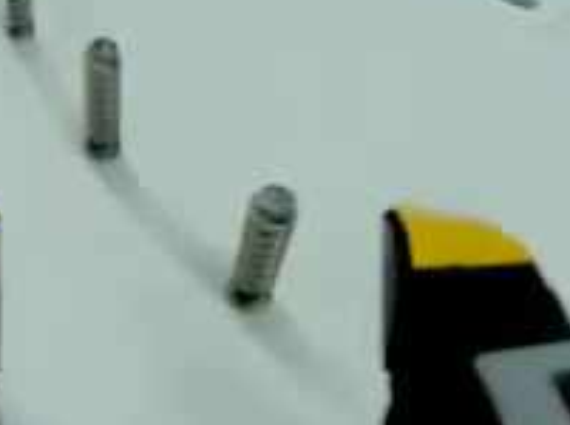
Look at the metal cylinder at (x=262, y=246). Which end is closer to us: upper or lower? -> the upper end
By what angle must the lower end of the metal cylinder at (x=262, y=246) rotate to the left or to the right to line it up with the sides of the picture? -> turn it 16° to the right
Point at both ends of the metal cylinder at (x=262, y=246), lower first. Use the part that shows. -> (x=244, y=307) and (x=279, y=185)
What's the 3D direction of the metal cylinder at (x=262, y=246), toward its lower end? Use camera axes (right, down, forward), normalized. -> [-0.17, 0.64, 0.75]
